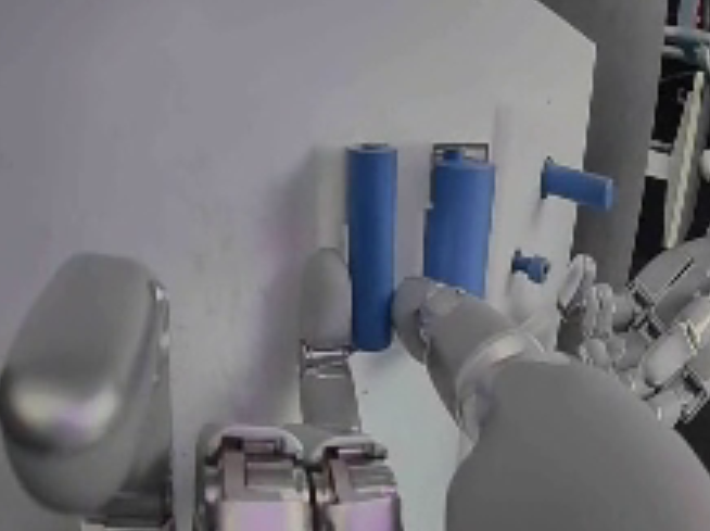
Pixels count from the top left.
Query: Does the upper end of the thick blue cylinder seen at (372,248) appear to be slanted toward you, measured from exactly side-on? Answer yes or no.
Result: Yes
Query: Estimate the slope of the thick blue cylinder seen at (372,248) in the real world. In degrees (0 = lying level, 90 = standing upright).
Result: 0°
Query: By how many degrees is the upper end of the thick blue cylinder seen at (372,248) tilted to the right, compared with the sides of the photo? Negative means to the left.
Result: 0
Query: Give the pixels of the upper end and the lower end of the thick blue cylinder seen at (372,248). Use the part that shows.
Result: (373,144) and (372,350)
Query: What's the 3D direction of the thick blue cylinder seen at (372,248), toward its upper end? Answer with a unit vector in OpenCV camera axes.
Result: (-0.02, -0.96, -0.26)
